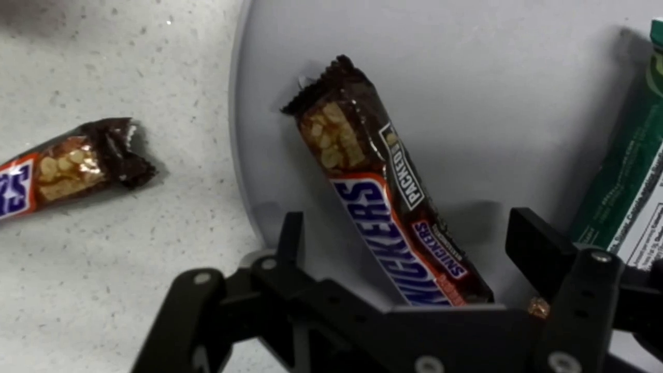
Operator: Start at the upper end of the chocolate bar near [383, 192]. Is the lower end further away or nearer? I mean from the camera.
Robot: Further away
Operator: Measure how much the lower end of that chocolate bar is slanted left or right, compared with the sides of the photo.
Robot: Right by 31°
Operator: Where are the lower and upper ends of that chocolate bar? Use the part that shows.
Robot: [458, 319] and [313, 73]
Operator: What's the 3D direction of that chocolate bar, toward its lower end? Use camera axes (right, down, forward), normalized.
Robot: [0.52, 0.83, 0.20]
